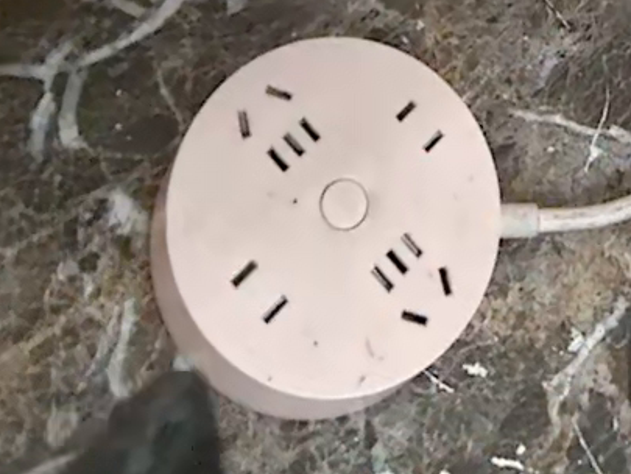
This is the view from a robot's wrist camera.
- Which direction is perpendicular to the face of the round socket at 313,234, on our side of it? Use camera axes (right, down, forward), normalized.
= x=0.23, y=-0.26, z=-0.94
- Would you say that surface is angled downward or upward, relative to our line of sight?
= Up.
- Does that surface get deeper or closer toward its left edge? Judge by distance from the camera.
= Closer.
